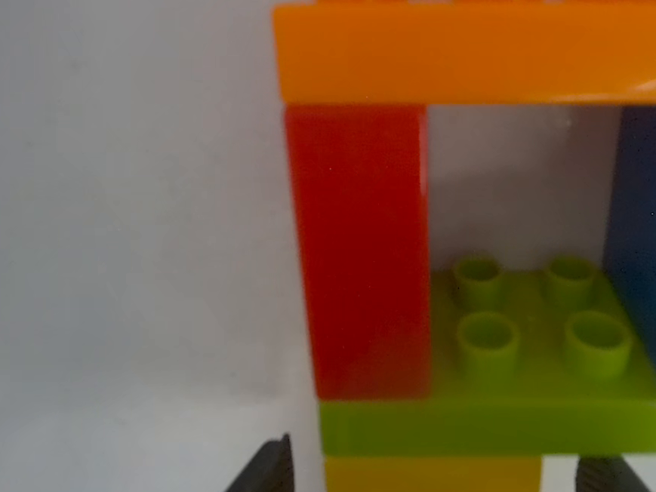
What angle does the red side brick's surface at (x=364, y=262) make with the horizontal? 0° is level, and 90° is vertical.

2 degrees

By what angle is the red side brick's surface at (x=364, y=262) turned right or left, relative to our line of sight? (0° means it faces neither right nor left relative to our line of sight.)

Left by 6 degrees

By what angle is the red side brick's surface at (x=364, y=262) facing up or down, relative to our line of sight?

Down by 30 degrees

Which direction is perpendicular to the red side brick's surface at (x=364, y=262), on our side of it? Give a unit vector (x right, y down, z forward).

(-0.16, 0.47, -0.87)

